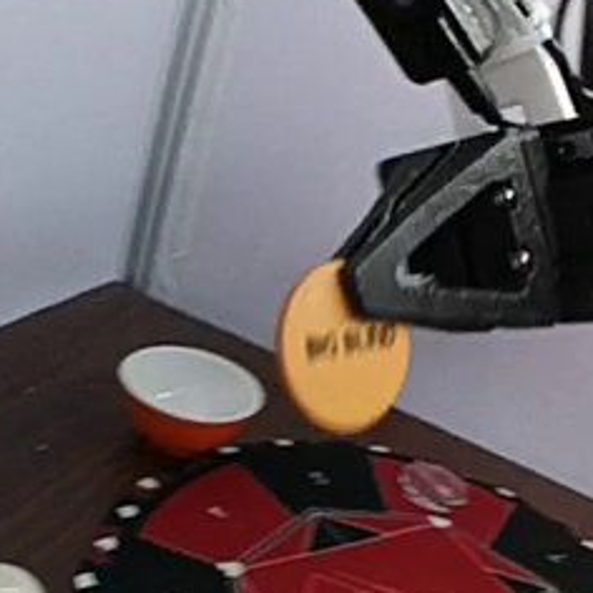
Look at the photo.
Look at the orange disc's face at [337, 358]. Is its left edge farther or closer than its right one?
Closer.

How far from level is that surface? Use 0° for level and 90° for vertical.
67°.

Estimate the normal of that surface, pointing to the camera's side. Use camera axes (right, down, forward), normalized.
x=0.56, y=0.05, z=-0.83

